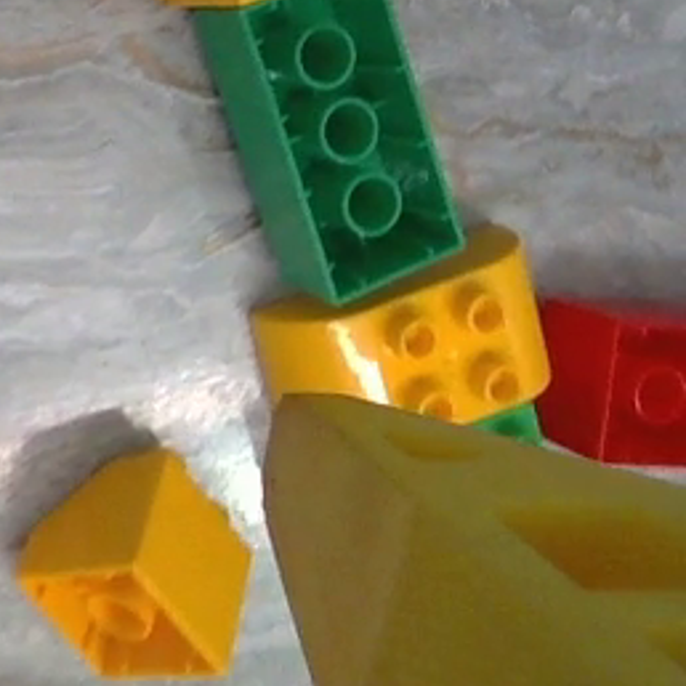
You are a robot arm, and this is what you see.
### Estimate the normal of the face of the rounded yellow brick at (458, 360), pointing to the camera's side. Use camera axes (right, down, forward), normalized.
(0.54, 0.22, -0.81)

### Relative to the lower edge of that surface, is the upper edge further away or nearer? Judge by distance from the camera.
nearer

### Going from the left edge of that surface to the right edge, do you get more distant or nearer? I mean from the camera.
more distant

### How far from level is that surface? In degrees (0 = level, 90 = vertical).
3 deg

